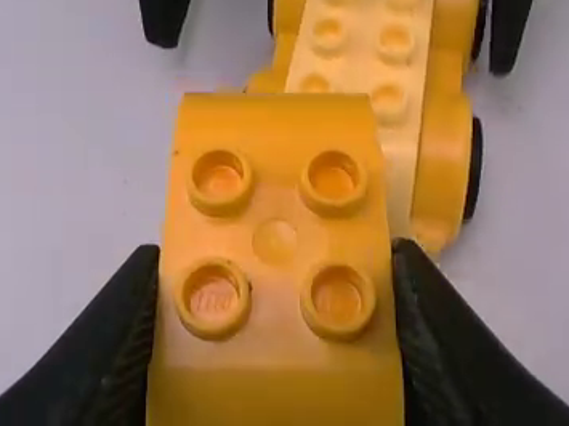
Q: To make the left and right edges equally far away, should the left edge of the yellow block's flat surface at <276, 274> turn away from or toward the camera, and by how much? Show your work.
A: Normal (right, down, forward): (-0.03, -0.31, -0.95)
Result: Turn it 2 deg toward the camera.
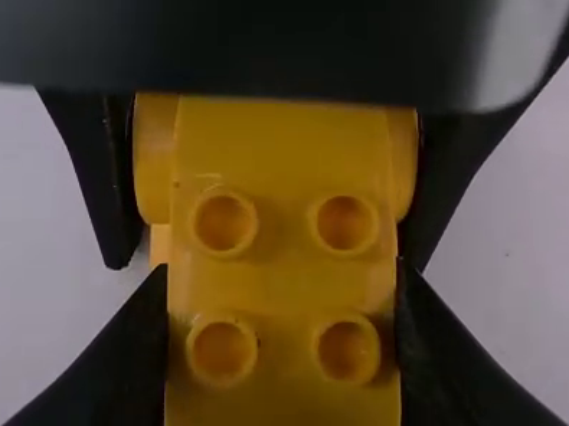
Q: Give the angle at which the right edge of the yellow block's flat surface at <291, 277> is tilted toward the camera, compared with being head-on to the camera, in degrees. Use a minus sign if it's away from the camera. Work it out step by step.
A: Normal (right, down, forward): (0.05, -0.02, -1.00)
Result: -4
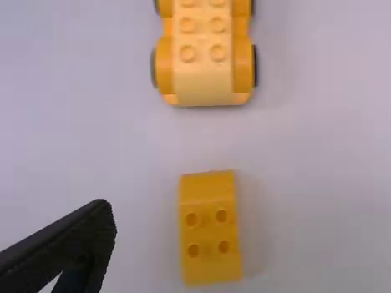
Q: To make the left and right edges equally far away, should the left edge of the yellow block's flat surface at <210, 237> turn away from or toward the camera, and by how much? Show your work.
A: Normal (right, down, forward): (-0.06, 0.05, -1.00)
Result: Turn it 1 deg toward the camera.
